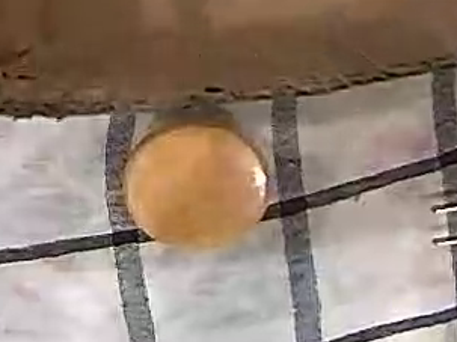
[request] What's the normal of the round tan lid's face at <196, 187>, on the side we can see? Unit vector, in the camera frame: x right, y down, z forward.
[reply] (0.07, 0.24, -0.97)
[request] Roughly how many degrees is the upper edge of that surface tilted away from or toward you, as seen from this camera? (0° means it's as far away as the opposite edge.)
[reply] 15 degrees toward me
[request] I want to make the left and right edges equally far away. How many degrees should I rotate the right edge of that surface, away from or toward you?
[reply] turn it 2 degrees toward me
